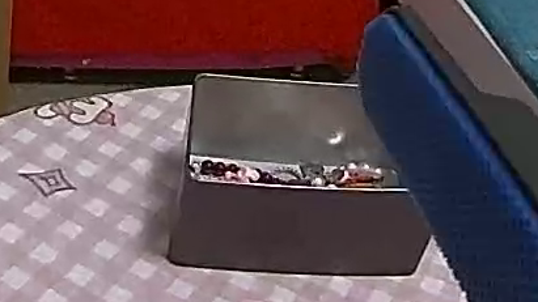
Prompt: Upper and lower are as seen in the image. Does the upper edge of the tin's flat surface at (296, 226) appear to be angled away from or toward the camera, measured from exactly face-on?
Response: Toward.

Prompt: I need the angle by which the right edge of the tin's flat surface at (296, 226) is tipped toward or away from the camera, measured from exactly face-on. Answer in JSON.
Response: {"direction": "away", "degrees": 5}

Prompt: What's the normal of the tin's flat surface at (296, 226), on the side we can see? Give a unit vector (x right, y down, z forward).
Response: [0.04, 0.65, -0.76]

